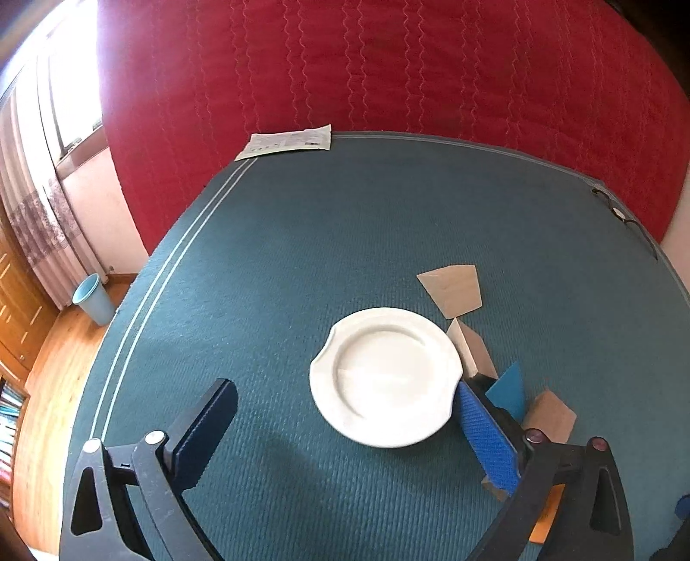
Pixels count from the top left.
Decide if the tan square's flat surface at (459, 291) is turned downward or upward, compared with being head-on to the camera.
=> Downward
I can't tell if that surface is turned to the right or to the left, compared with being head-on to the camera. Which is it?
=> To the right
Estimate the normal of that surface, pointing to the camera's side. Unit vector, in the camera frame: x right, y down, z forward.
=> (0.16, 0.07, -0.98)
